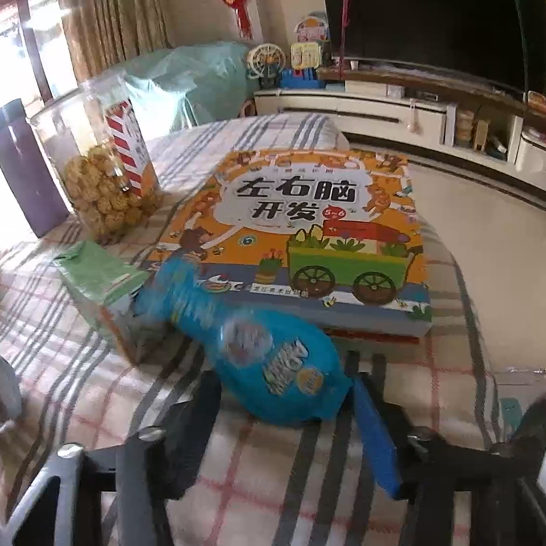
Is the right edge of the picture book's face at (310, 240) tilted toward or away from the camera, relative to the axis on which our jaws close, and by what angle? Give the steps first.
Normal (right, down, forward): x=-0.14, y=-0.69, z=-0.71
Line between the fingertips: x=1.00, y=0.00, z=-0.03
Result: toward by 7°
